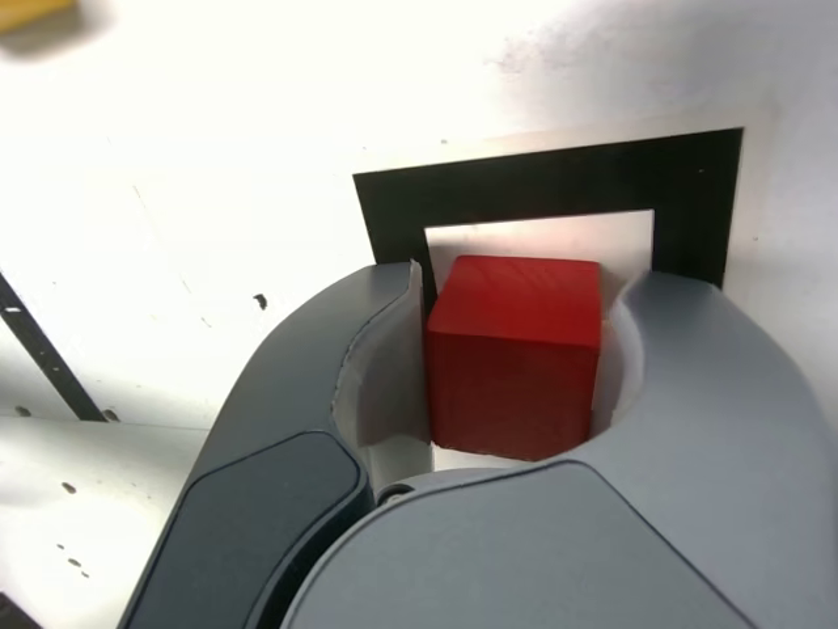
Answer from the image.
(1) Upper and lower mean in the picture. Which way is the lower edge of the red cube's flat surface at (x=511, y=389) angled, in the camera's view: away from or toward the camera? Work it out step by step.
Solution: Normal (right, down, forward): x=-0.26, y=0.43, z=-0.86
Result: away
